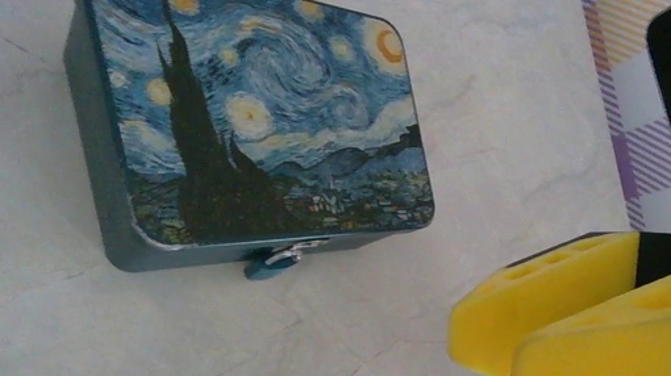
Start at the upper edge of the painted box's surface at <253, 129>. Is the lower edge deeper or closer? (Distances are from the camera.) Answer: closer
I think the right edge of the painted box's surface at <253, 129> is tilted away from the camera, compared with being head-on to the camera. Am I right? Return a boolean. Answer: true
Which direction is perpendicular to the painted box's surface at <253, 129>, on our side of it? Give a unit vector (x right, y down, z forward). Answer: x=0.52, y=-0.29, z=-0.80
